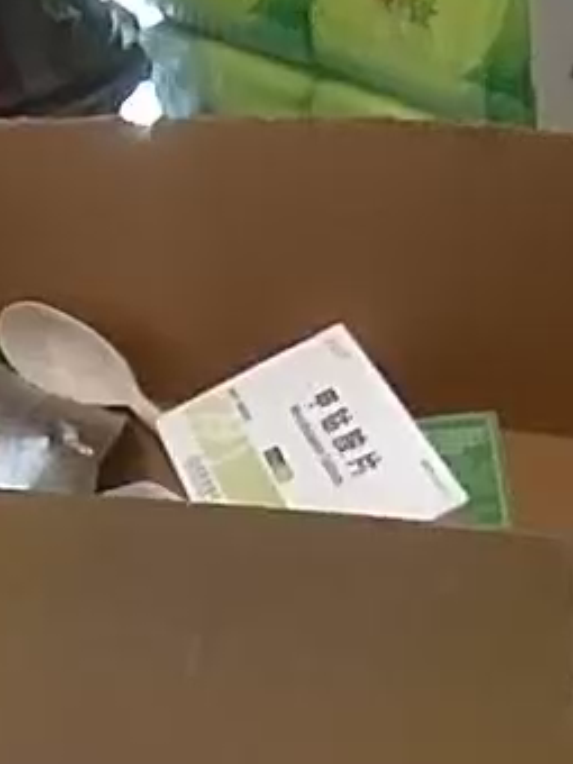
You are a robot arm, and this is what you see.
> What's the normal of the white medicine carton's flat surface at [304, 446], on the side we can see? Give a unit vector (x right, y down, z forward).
[-0.37, -0.77, -0.52]
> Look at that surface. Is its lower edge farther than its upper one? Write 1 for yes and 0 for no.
0
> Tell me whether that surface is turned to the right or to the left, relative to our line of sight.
to the left
